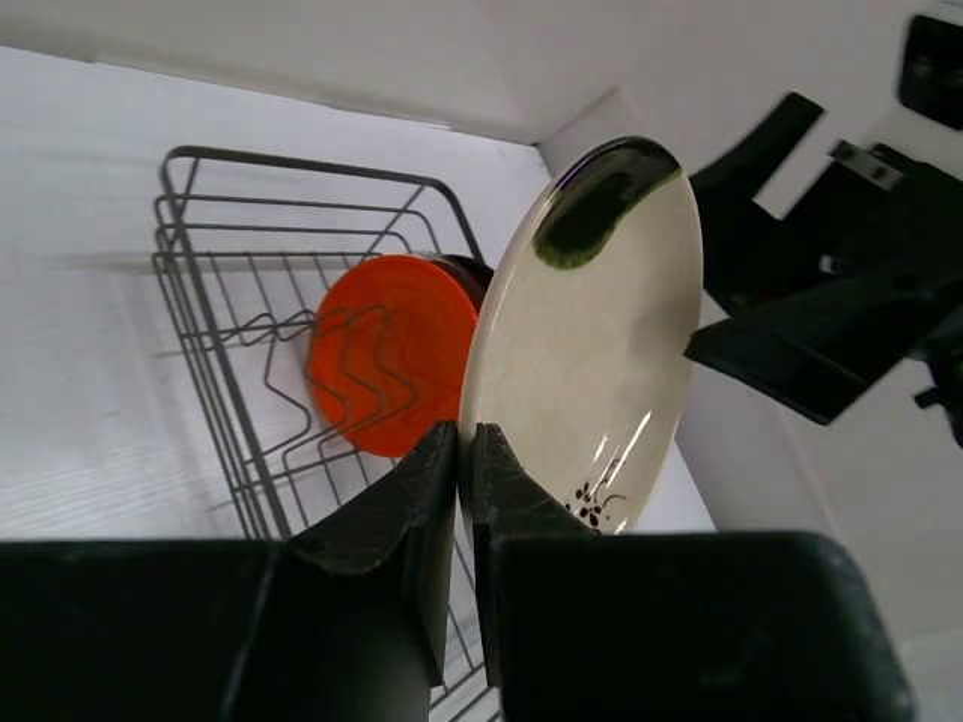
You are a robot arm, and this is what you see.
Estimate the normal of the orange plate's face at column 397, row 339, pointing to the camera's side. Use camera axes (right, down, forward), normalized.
[-0.40, -0.03, -0.92]
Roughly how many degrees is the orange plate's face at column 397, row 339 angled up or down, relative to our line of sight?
Up by 4°
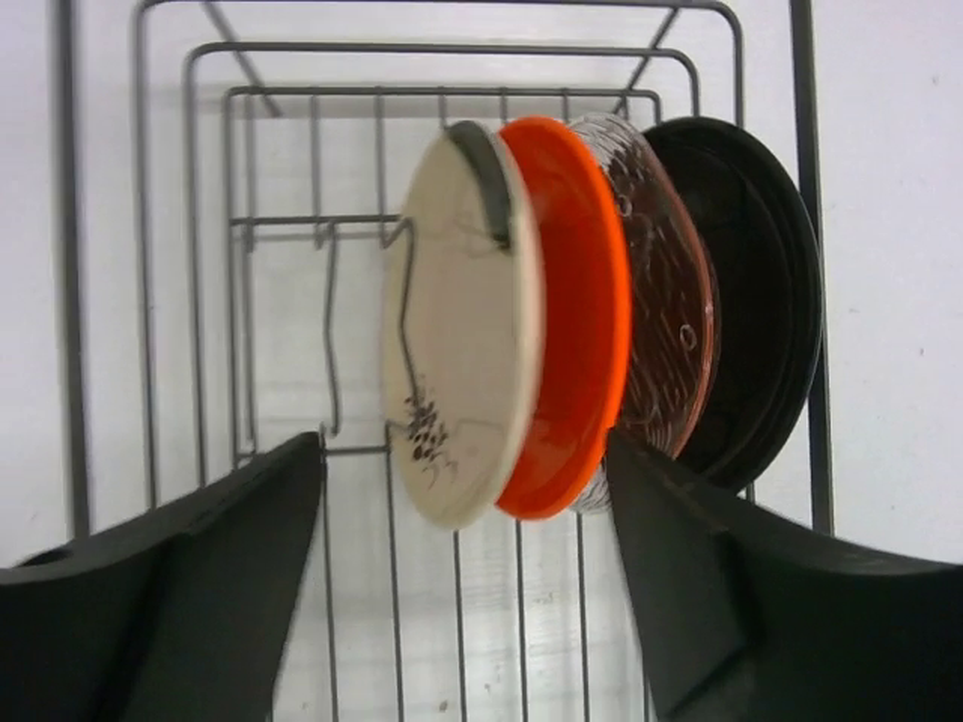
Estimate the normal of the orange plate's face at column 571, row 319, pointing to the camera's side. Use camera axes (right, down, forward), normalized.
[-0.87, -0.01, -0.49]
